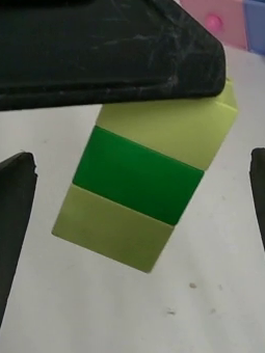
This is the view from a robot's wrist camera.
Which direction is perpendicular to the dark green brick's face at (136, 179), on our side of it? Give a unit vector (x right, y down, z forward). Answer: (-0.16, 0.46, -0.87)
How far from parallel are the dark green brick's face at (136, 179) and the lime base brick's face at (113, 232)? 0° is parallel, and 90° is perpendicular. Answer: 1 deg
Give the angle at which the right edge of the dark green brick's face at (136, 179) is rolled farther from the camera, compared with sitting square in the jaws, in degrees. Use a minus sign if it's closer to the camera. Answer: -6
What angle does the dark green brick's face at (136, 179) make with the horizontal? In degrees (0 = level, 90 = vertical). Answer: 51 deg
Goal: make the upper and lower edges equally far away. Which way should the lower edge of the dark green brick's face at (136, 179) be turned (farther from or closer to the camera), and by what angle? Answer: Turn it closer to the camera by 28 deg
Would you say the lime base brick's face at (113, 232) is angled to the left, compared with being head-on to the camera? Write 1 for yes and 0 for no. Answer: 1
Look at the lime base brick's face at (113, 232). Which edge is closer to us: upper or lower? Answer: Upper
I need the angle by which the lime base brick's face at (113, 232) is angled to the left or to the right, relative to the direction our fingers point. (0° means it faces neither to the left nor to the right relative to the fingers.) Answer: Left by 6 deg
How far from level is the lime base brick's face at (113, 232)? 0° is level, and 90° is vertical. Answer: 52 deg
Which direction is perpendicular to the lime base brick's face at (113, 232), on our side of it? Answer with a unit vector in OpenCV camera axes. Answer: (-0.14, 0.48, -0.87)
